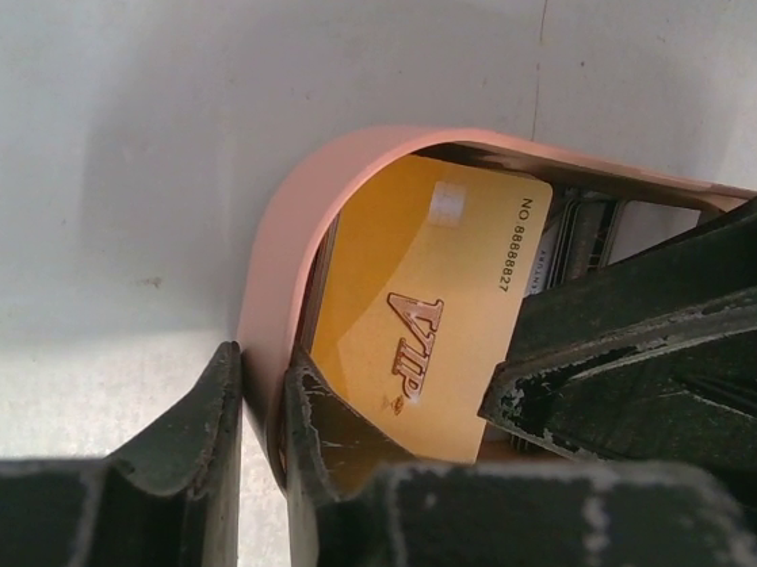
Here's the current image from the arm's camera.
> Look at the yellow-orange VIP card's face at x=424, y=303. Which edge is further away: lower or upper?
lower
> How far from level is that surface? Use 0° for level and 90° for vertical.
14 degrees
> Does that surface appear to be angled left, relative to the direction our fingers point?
no
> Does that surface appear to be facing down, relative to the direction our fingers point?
no
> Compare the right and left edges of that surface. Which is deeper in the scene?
right
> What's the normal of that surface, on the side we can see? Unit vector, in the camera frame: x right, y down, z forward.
[0.30, 0.23, -0.92]
